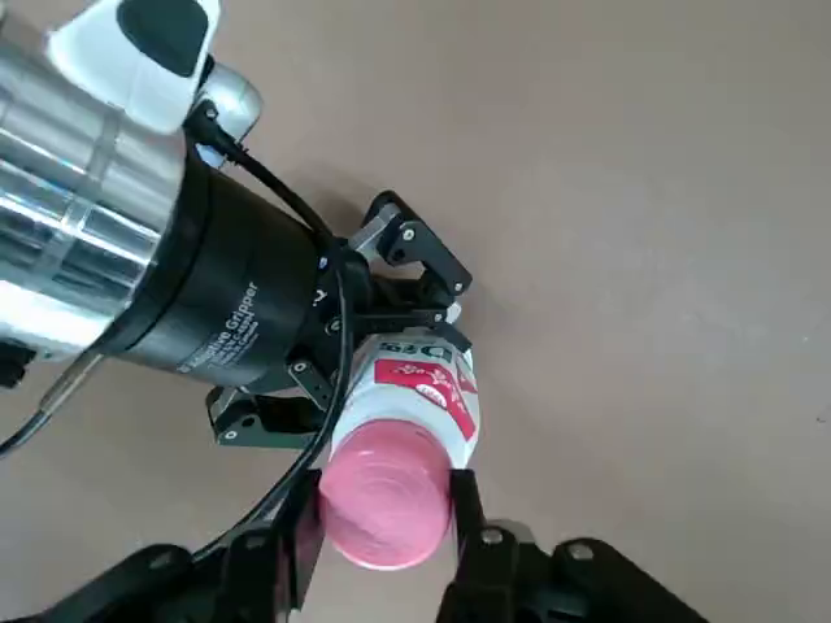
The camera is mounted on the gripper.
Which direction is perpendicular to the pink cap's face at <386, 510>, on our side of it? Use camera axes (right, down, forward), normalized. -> (-0.07, -0.07, -1.00)
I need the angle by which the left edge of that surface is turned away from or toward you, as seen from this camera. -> 7 deg away
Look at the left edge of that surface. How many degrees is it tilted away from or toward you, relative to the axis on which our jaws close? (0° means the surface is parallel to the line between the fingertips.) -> 3 deg away
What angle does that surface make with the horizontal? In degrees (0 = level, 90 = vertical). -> 12 deg
